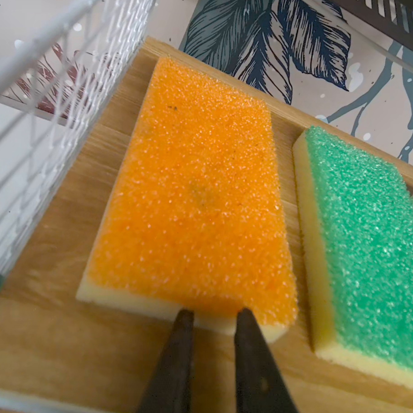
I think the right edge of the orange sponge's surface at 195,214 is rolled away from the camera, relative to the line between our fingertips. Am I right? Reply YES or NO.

YES

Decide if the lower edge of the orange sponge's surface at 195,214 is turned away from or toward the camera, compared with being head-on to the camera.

Toward

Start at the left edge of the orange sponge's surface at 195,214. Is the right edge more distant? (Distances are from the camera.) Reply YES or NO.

YES

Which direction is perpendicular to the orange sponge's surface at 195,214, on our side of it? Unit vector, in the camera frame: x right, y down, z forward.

(0.35, -0.51, -0.79)

